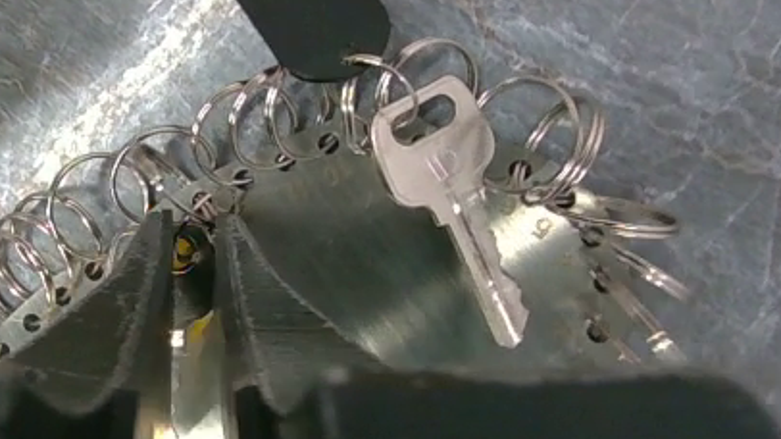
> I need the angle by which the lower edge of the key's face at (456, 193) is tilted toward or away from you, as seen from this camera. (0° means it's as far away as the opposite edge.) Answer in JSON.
{"direction": "away", "degrees": 1}
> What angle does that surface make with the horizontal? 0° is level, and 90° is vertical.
28 deg
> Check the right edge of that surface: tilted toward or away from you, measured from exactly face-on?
away
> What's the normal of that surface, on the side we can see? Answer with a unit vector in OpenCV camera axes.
(0.48, 0.05, -0.88)
